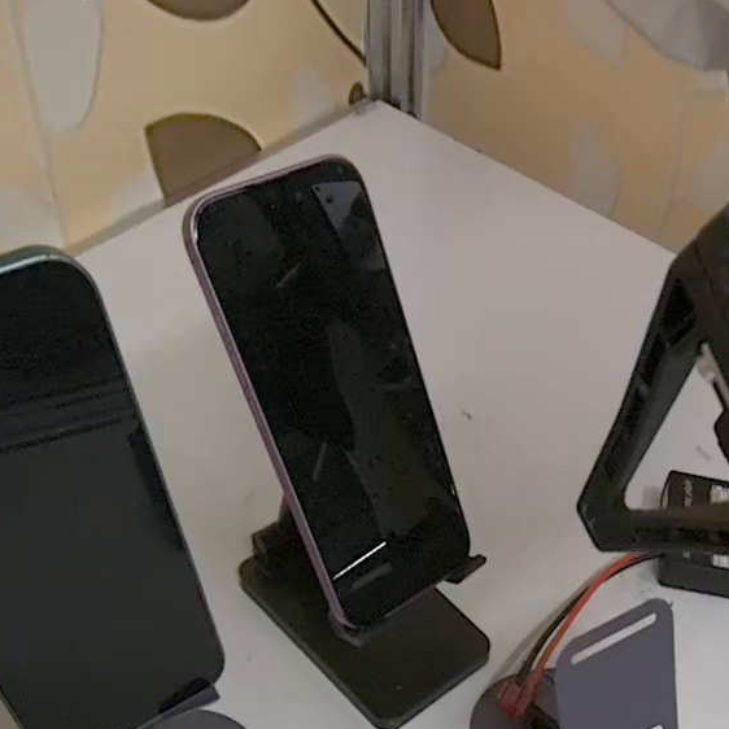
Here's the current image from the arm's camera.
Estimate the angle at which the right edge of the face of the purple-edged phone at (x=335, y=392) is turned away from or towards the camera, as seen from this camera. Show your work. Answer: Normal (right, down, forward): [0.52, -0.05, -0.85]
Result: 30 degrees away from the camera.
